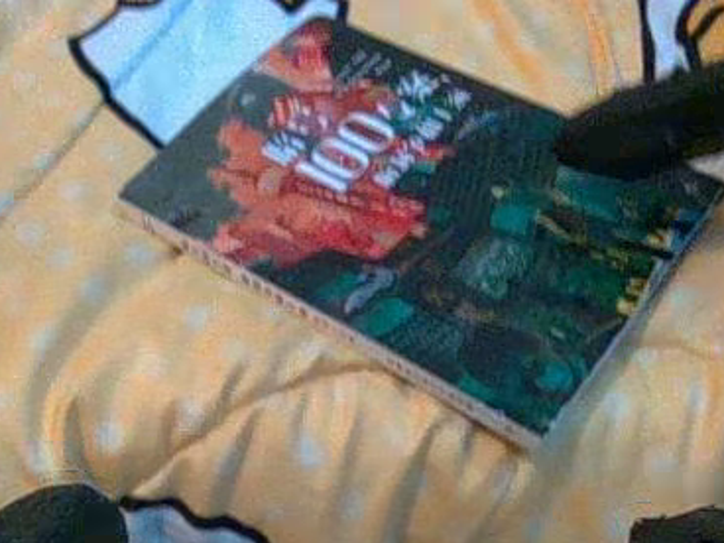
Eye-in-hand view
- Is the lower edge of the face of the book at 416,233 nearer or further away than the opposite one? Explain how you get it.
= Normal (right, down, forward): (0.00, -0.64, -0.77)
Result: nearer
